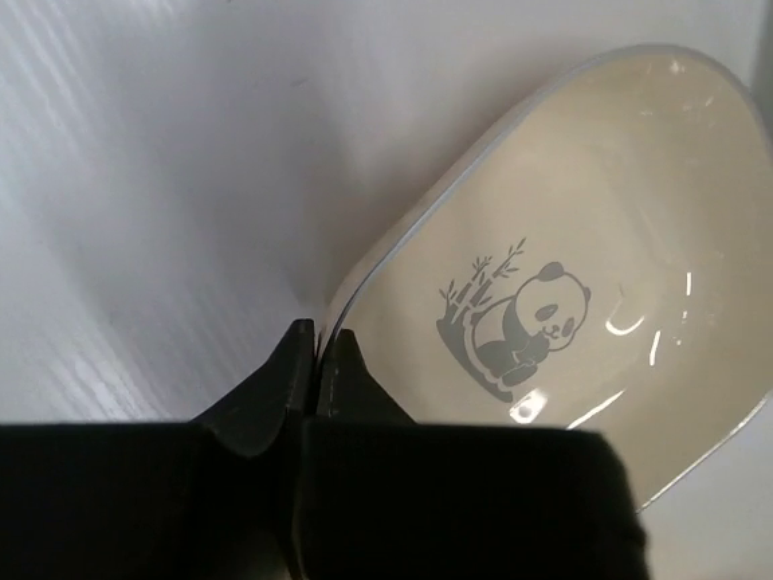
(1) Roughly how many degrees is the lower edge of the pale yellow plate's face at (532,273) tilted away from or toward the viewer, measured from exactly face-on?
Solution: Away by 26°.
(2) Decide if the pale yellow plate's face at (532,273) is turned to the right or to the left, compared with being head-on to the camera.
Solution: Right.
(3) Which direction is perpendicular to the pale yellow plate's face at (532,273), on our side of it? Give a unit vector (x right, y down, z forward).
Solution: [0.28, 0.41, -0.87]
